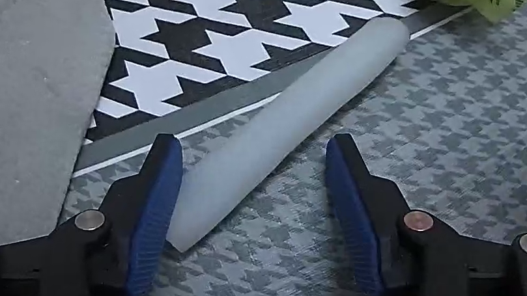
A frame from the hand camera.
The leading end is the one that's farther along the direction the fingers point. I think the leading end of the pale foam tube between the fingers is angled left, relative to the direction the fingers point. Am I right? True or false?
False.
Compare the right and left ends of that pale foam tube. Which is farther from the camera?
Right.
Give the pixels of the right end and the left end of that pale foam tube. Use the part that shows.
(398, 18) and (160, 232)
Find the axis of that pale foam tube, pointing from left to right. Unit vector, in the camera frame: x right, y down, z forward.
[0.73, -0.65, 0.23]
